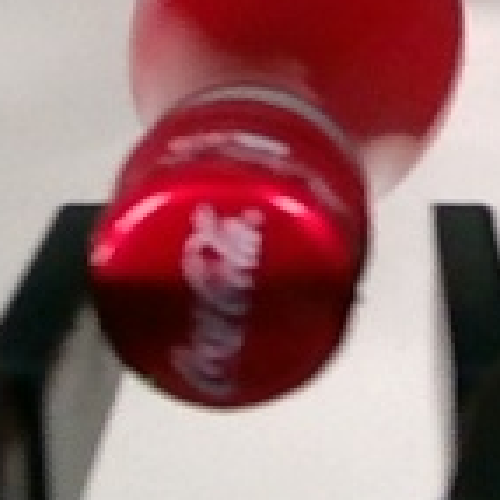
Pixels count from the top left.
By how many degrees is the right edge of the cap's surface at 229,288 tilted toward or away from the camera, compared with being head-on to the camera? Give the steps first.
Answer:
Normal (right, down, forward): x=-0.07, y=0.45, z=-0.89
Result: 6 degrees toward
